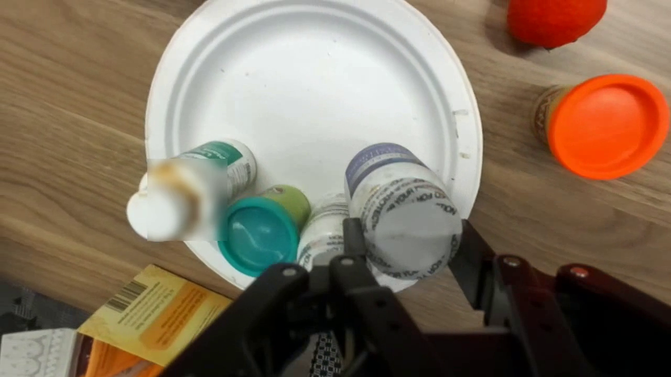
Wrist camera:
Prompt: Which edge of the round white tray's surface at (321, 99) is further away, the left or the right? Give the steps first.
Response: Normal (right, down, forward): (-0.14, 0.33, -0.93)
Result: left

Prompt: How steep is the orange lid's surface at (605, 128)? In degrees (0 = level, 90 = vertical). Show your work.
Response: Normal (right, down, forward): (-0.11, 0.34, -0.93)
Up: (-0.13, 0.31, -0.94)
Result: 2 degrees

